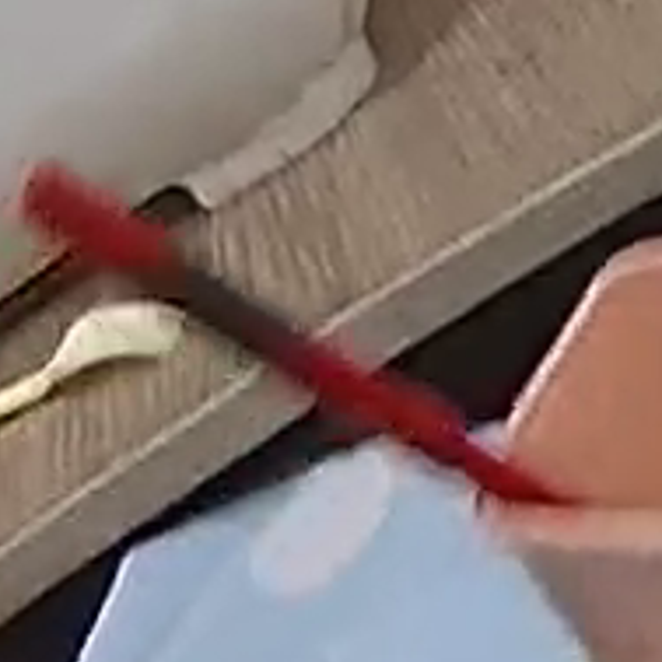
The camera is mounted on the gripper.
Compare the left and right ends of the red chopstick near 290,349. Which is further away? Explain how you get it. Ends: right 566,512; left 24,179
Axis, left to right (right, down, forward): [0.81, 0.46, 0.36]
Result: the right end
